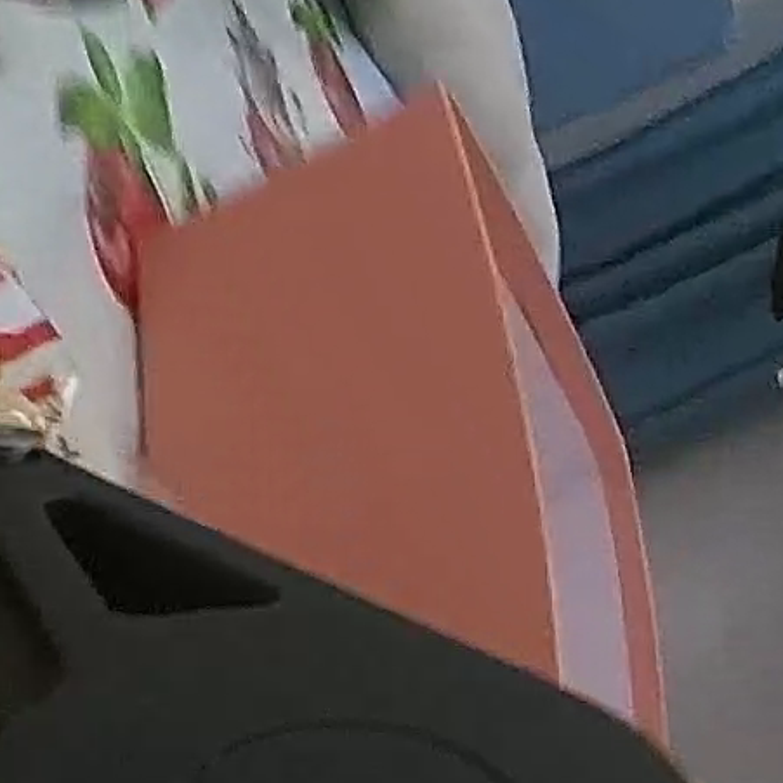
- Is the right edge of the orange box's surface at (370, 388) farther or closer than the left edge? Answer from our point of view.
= Closer
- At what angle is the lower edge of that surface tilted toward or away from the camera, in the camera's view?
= Toward by 27 degrees
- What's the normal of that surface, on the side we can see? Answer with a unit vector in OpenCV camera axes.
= (-0.37, -0.41, -0.83)
